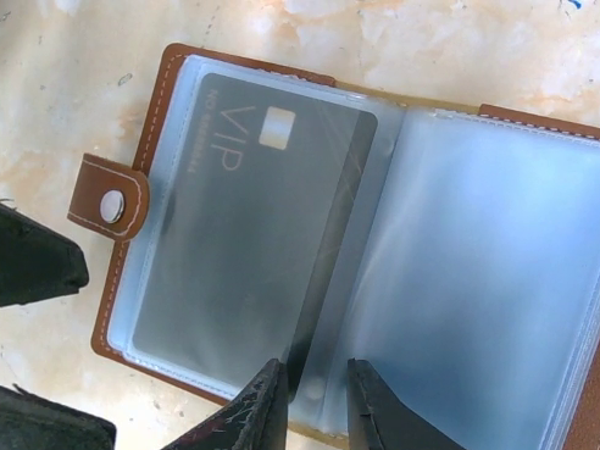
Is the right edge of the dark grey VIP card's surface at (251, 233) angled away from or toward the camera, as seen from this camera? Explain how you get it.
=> Normal (right, down, forward): [-0.30, -0.11, -0.95]
Result: toward the camera
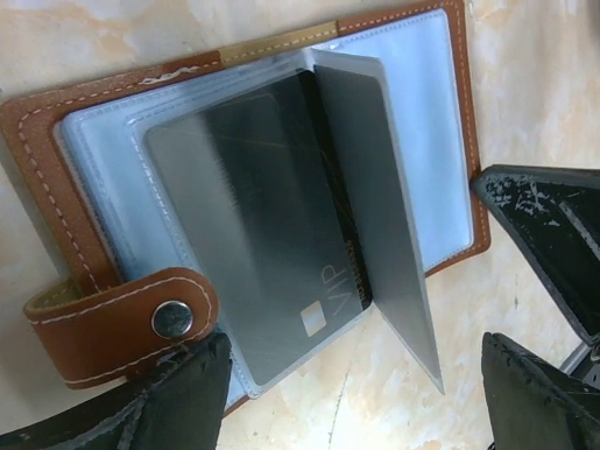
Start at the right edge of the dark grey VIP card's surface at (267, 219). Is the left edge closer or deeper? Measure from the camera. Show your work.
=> Normal (right, down, forward): [0.62, 0.10, -0.78]
Result: closer
